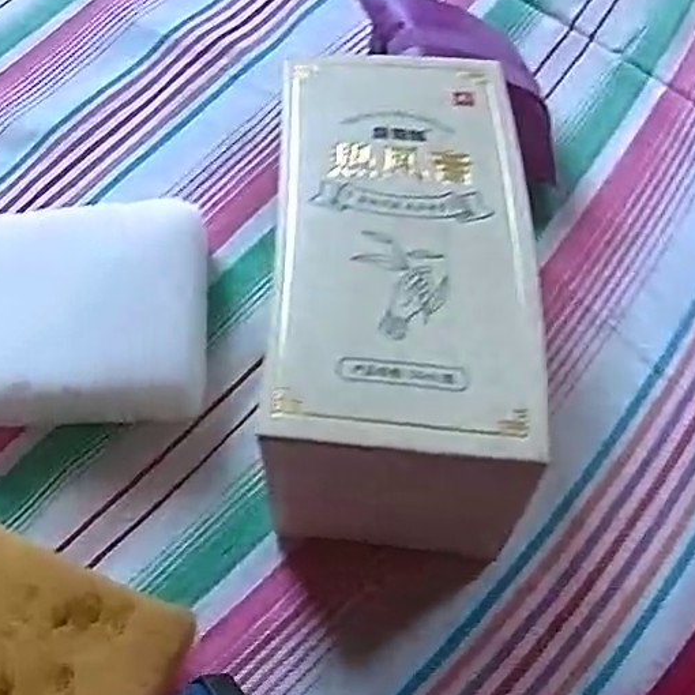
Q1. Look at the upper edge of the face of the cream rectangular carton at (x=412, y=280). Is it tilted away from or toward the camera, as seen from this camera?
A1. Away.

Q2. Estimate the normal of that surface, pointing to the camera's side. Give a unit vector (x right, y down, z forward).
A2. [0.01, -0.52, -0.86]

